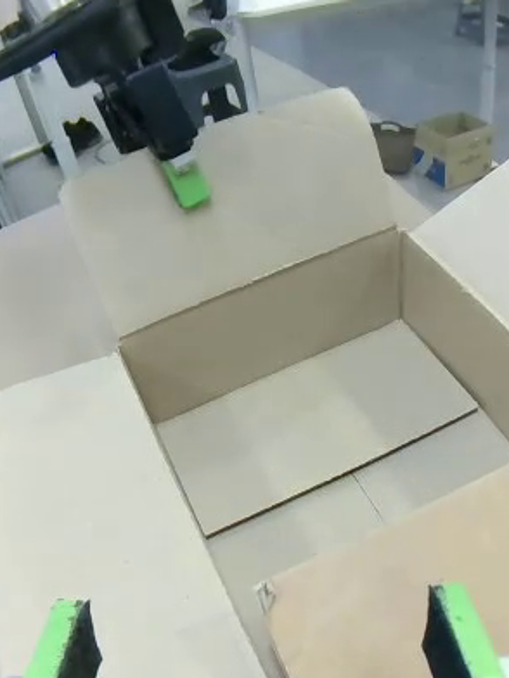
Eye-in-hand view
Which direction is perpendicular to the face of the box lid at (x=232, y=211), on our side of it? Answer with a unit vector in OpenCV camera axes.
[0.31, 0.20, -0.93]
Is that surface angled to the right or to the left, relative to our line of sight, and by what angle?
16° right.
